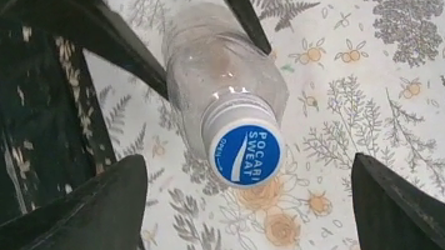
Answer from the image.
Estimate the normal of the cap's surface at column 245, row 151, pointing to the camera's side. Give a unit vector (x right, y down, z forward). x=0.09, y=0.31, z=-0.95
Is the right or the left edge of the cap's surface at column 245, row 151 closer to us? the left edge
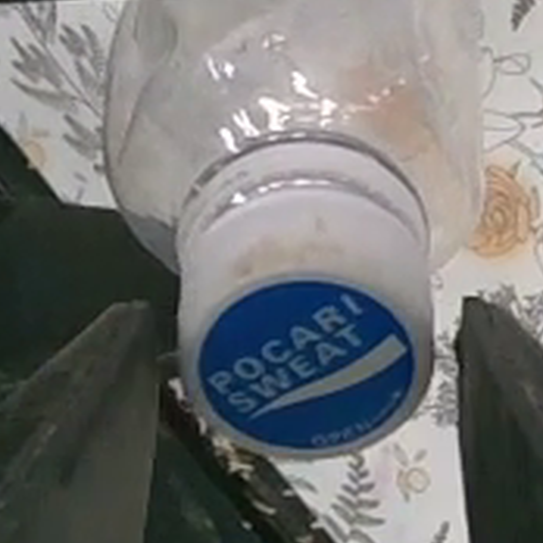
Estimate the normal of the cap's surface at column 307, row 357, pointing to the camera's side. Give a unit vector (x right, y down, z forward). x=-0.03, y=0.59, z=-0.81
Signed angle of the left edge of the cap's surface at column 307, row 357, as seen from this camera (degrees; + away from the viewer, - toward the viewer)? 1
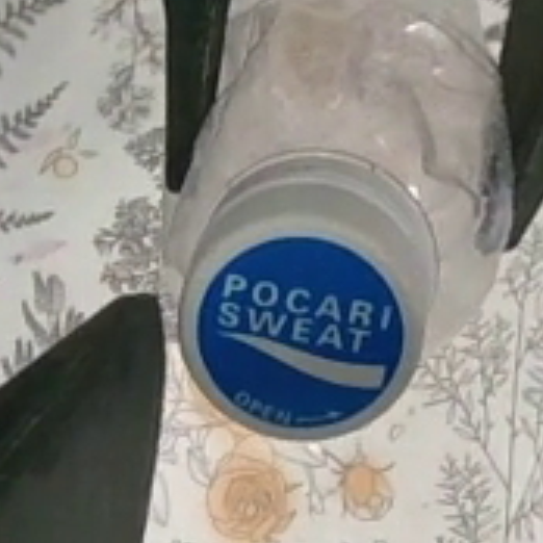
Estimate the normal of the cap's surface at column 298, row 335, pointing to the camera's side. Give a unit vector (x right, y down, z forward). x=-0.05, y=0.28, z=-0.96
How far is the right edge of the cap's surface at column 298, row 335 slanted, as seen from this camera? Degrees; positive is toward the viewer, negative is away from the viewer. 2
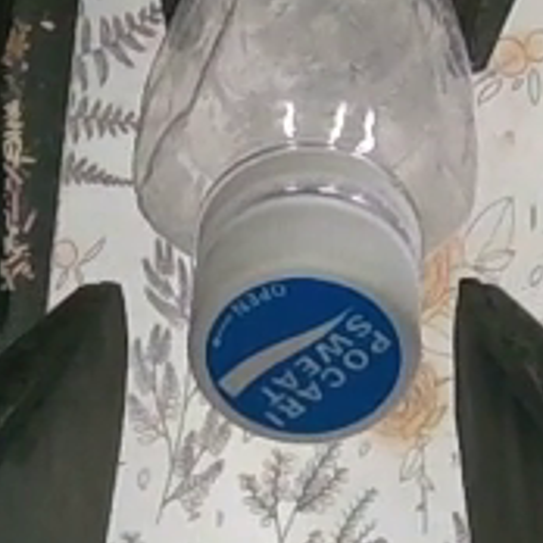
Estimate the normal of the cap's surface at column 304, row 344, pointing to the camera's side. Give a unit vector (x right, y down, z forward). x=0.00, y=0.48, z=-0.88
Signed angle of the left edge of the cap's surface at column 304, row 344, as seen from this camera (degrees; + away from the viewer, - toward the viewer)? -2
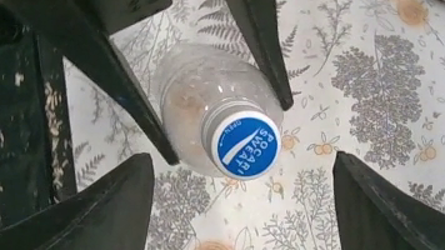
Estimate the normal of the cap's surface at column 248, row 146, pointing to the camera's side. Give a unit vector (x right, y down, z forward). x=0.15, y=0.22, z=-0.96
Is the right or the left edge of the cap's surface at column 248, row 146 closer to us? the left edge
